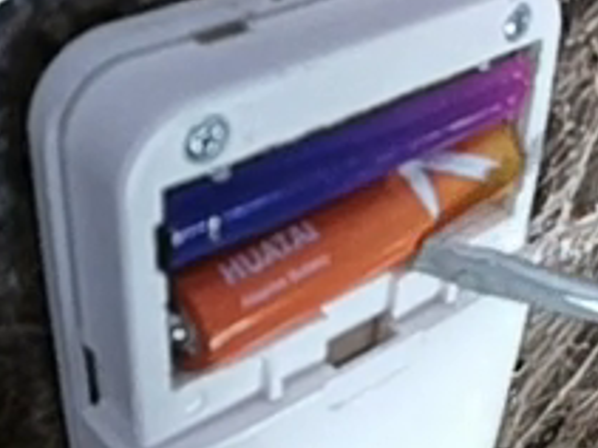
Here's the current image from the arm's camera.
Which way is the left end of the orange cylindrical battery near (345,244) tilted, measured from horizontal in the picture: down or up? Down.
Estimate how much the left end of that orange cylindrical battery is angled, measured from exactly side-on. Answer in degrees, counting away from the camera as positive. -35
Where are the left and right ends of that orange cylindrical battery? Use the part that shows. (165,339) and (522,143)
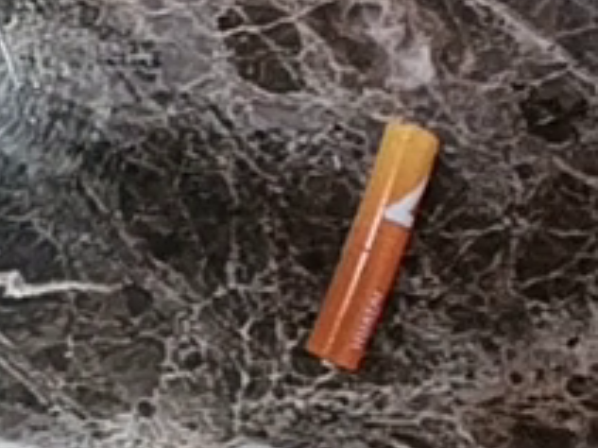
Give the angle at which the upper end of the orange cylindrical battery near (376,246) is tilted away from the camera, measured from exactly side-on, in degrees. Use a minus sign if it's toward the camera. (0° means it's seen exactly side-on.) 2
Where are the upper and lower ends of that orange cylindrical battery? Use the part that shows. (415,127) and (331,363)
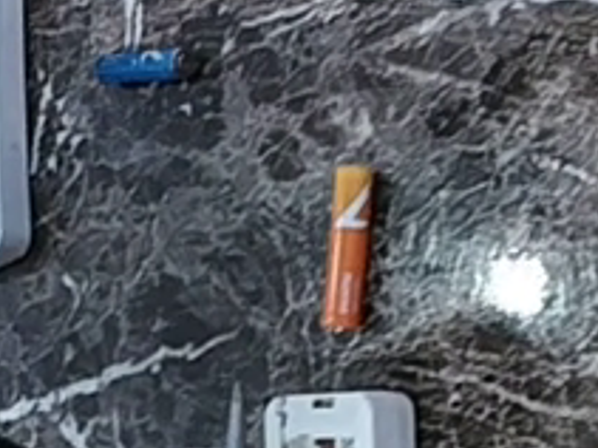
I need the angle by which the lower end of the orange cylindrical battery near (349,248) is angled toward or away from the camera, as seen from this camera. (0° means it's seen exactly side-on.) 5 degrees toward.
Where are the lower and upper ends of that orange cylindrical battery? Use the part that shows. (343,331) and (355,165)
